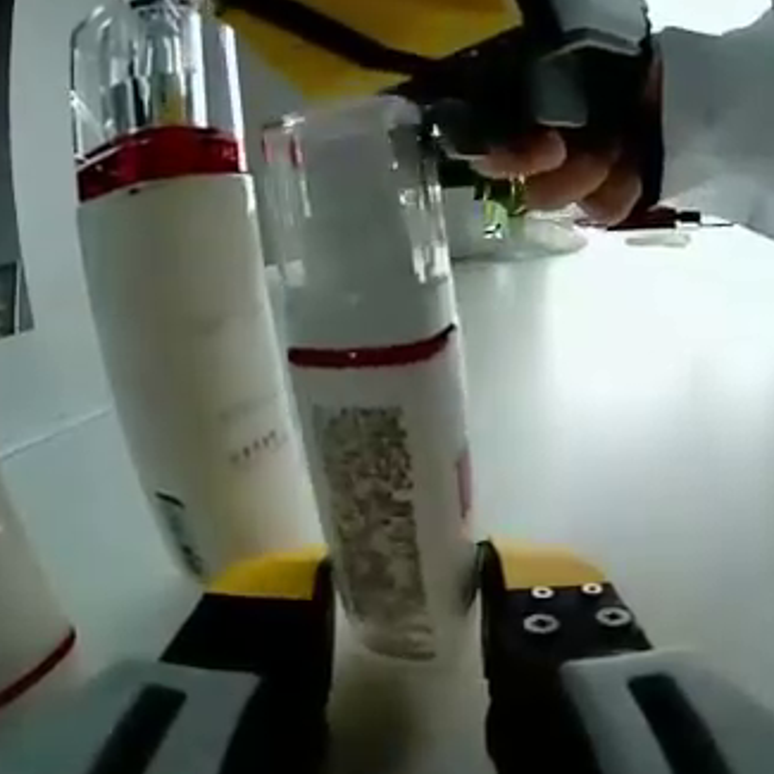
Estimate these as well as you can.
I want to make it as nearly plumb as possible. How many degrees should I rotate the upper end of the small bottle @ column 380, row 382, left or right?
Turn it 2 degrees right
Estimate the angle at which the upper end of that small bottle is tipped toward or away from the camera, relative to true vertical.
1 degree toward
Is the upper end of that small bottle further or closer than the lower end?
Closer
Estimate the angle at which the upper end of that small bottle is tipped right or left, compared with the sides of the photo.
10 degrees left
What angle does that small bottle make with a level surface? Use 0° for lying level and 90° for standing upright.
88 degrees
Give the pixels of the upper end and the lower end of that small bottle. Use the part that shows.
column 335, row 103 and column 429, row 659
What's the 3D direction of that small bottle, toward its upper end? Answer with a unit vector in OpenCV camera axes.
x=-0.15, y=-0.92, z=-0.35
